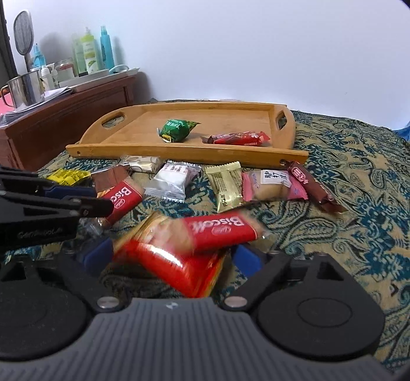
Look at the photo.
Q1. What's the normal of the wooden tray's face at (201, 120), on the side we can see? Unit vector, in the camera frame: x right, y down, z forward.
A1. [-0.04, -0.85, -0.53]

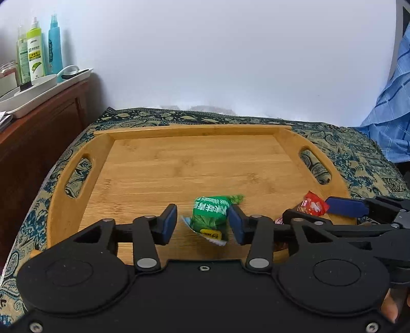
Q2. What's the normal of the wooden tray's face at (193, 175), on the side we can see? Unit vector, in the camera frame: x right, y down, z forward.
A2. [0.04, -0.78, -0.63]

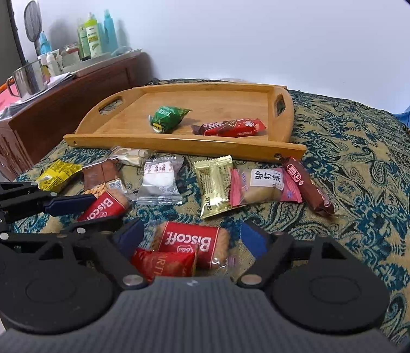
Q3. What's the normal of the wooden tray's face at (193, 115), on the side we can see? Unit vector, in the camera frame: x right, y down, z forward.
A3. [-0.09, -0.77, -0.63]

